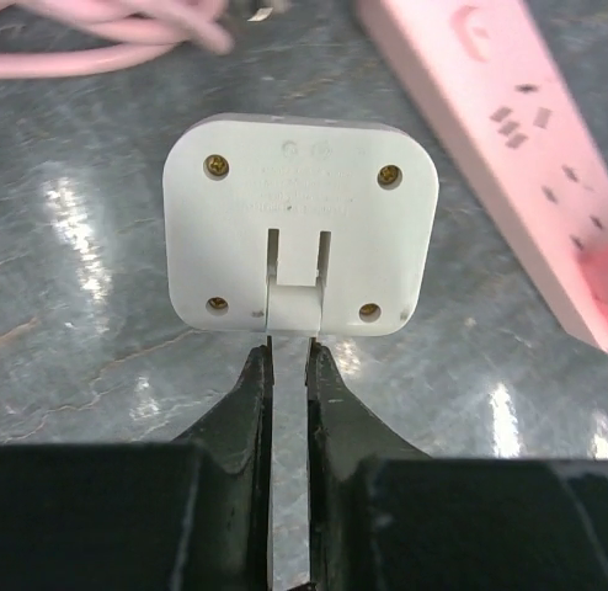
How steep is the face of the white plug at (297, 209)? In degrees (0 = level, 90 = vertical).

18°

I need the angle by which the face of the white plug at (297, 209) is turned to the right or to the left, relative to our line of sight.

3° right

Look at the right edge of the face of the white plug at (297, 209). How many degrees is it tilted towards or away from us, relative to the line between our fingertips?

3° away

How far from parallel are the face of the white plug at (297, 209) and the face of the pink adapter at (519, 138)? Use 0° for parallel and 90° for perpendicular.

18°

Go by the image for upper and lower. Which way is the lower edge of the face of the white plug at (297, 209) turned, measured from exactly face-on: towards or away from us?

away

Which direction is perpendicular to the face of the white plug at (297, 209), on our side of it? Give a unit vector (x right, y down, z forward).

(0.05, 0.50, -0.87)

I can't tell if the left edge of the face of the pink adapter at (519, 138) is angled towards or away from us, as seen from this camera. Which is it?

towards

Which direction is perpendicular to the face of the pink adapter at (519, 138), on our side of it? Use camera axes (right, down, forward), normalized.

(0.27, 0.27, -0.92)

